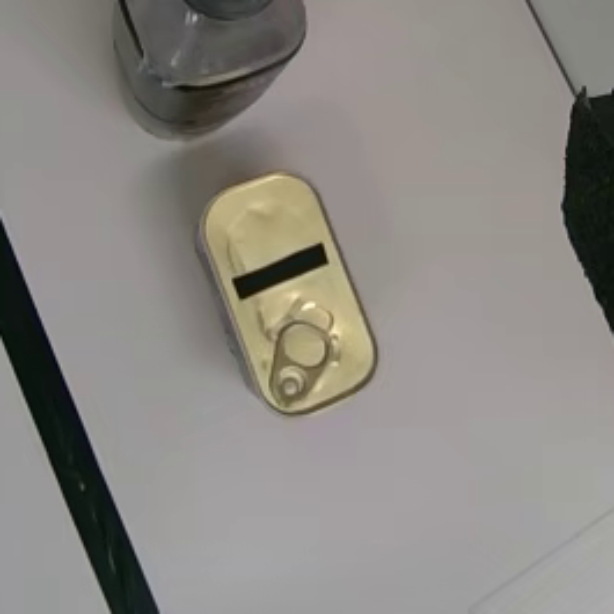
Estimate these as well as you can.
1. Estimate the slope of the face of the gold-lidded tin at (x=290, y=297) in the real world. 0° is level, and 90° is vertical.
1°.
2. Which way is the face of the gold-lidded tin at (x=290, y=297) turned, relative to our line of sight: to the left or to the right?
Right.
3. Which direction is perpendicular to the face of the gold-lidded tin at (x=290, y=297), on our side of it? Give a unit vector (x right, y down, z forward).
(0.22, -0.04, -0.98)
